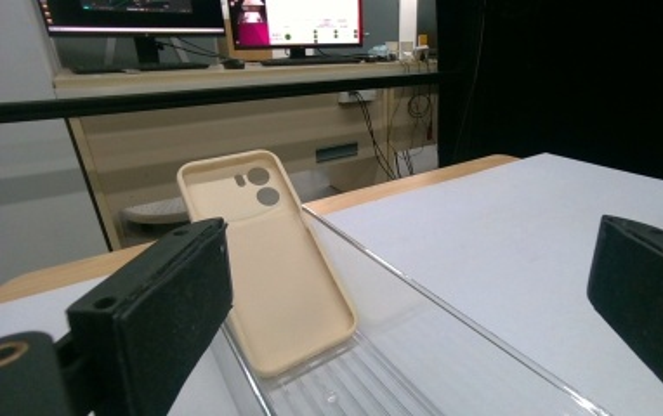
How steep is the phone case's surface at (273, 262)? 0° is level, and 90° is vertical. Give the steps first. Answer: Normal (right, down, forward): x=0.22, y=-0.50, z=-0.84
Up: x=-0.06, y=-0.92, z=-0.39
Result: 39 degrees
